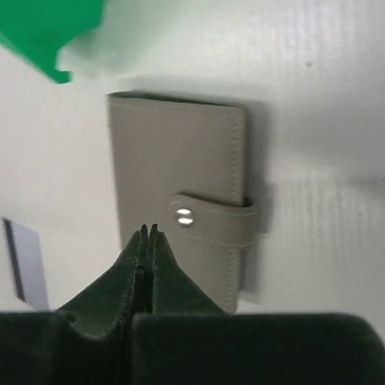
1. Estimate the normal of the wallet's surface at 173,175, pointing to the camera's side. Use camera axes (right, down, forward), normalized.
[-0.55, 0.34, -0.76]
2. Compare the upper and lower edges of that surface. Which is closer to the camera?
The upper edge
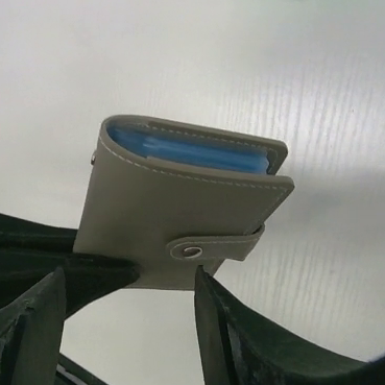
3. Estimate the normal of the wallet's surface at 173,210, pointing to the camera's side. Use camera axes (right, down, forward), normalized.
[0.05, 0.80, -0.60]
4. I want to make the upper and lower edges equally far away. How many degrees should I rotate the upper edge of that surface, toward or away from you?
Turn it away from me by 55 degrees
